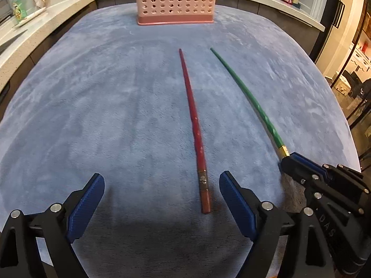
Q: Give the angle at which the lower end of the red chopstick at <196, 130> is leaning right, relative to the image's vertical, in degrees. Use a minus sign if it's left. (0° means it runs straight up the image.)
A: 9
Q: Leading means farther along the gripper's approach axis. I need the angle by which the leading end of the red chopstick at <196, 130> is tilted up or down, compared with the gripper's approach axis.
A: Up by 43°.
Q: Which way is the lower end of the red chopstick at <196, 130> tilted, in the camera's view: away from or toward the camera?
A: Toward the camera.
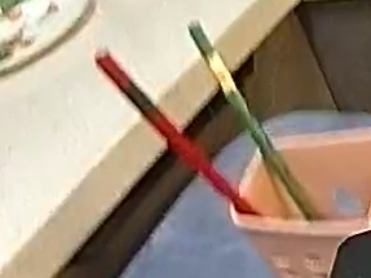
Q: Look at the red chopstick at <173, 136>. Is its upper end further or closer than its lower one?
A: Closer.
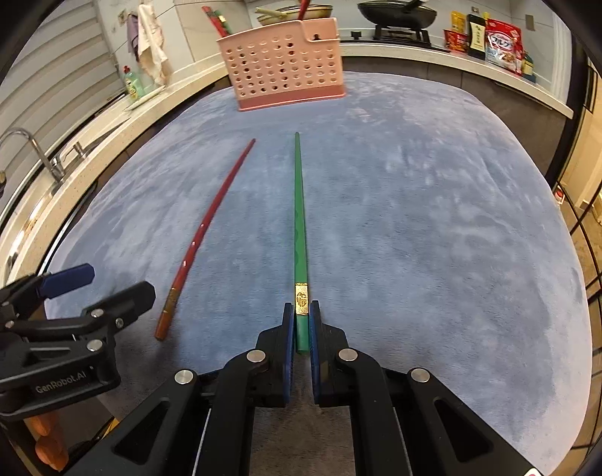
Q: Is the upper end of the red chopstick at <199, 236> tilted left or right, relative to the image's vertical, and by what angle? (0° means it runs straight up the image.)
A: Right by 26°.
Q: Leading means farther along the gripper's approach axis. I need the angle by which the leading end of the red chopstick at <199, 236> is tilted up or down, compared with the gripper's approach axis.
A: Up by 43°.
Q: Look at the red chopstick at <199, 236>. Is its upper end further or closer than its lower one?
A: Further.
